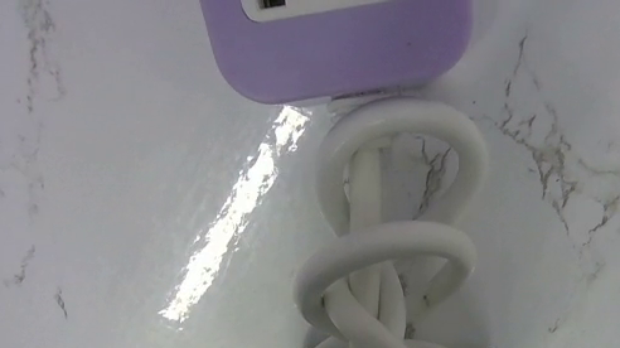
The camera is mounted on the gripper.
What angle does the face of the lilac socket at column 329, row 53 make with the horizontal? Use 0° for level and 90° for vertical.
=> 5°
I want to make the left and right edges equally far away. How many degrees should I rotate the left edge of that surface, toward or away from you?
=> turn it 5° toward me
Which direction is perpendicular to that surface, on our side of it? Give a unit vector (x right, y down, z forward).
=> x=-0.13, y=0.23, z=-0.96
